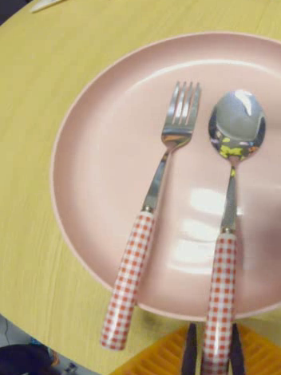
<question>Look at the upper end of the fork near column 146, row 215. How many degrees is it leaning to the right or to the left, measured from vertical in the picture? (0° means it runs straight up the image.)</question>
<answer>to the right by 17 degrees</answer>
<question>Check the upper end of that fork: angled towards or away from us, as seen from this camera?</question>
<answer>away from us</answer>
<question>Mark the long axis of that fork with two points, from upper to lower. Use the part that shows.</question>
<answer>column 197, row 84 and column 114, row 349</answer>
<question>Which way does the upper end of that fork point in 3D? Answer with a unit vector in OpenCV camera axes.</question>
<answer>(0.28, -0.89, 0.35)</answer>
